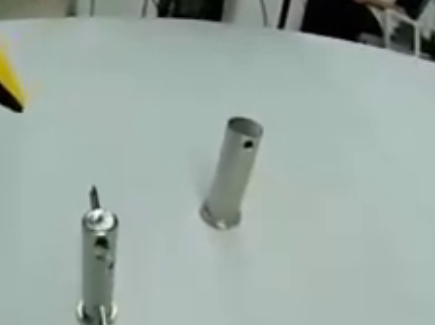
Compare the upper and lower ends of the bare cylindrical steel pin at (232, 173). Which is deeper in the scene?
lower
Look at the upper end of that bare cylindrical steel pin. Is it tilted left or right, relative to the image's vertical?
right
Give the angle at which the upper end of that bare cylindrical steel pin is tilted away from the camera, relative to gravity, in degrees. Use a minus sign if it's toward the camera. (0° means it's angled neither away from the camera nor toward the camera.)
1
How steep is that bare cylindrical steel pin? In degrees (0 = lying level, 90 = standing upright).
89 degrees
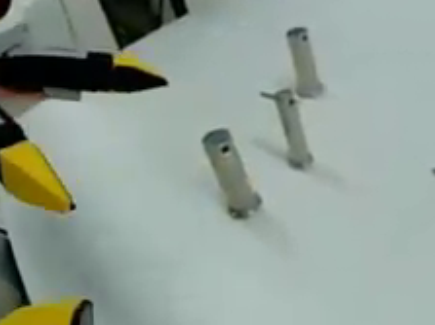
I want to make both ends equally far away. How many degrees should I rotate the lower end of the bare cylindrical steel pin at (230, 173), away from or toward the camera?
turn it 38 degrees toward the camera
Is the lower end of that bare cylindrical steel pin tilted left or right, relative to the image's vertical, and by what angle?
23 degrees right
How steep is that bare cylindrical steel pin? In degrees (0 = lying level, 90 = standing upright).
89 degrees
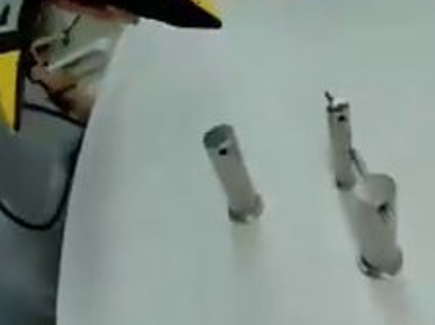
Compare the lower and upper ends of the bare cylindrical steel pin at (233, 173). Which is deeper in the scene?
lower
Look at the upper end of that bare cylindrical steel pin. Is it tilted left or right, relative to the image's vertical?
left
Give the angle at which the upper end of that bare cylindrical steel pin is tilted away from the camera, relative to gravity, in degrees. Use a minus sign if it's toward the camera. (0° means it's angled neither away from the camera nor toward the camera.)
1
